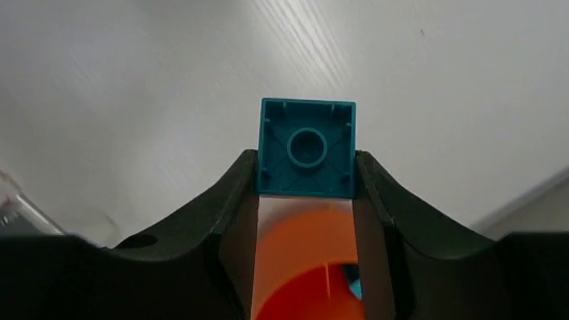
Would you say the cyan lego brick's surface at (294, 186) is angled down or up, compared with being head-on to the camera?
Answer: Up.
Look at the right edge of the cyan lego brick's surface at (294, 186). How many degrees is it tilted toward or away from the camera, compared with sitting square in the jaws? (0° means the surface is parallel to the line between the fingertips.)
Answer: 1° away.
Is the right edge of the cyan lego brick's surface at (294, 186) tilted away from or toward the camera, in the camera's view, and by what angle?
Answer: 1° toward.
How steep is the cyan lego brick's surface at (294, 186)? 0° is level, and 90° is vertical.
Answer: 47°.
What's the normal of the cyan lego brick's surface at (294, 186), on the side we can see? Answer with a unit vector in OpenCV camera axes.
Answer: [-0.04, -0.24, -0.97]
